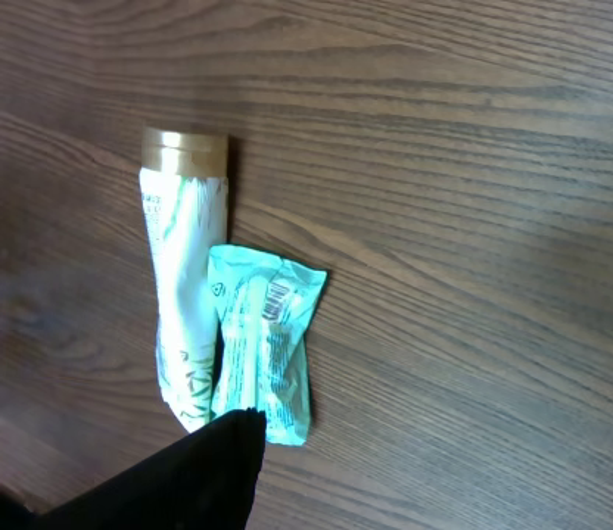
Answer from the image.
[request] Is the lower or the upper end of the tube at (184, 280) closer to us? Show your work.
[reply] Ends: lower (185, 431); upper (185, 131)
Axis, upper to lower (right, down, forward): (-0.05, 0.96, 0.26)
Result: upper
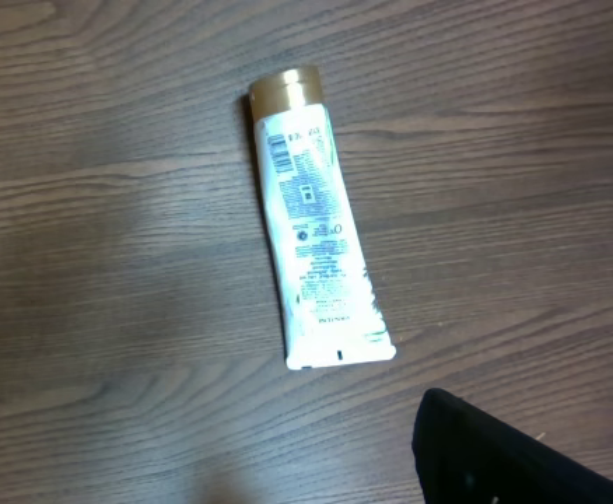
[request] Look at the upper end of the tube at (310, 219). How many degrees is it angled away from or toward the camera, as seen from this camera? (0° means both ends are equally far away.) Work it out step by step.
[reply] Ends: upper (279, 73); lower (339, 365)
Axis, lower to upper (right, down, forward): (-0.19, -0.95, -0.25)
Result: 12 degrees toward
